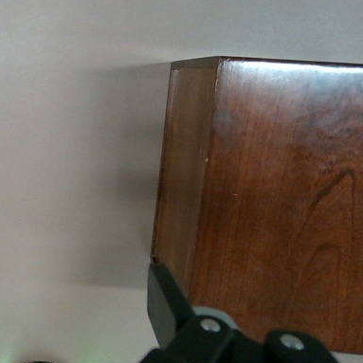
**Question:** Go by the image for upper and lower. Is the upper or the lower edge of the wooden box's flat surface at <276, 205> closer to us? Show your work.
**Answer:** Normal (right, down, forward): x=0.25, y=0.27, z=-0.93
Result: Upper

